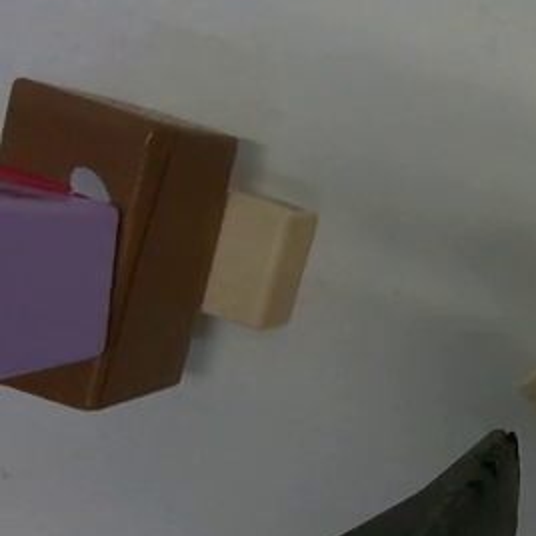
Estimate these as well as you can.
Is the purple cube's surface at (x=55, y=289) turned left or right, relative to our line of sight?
right

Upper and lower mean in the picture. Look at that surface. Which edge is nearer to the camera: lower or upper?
the upper edge

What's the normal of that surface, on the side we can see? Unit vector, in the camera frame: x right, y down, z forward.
[0.86, 0.15, -0.48]

